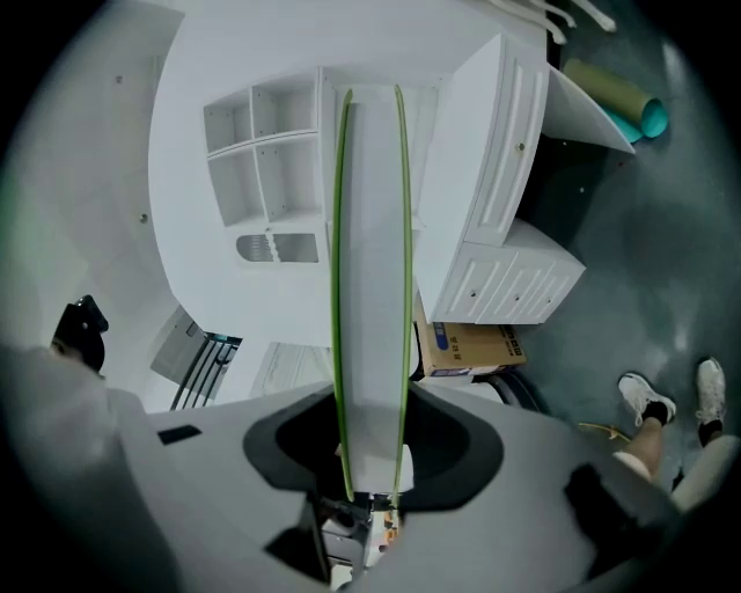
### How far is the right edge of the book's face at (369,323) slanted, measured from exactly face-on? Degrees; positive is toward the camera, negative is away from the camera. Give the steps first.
Normal (right, down, forward): [0.02, 0.02, -1.00]
Result: -1

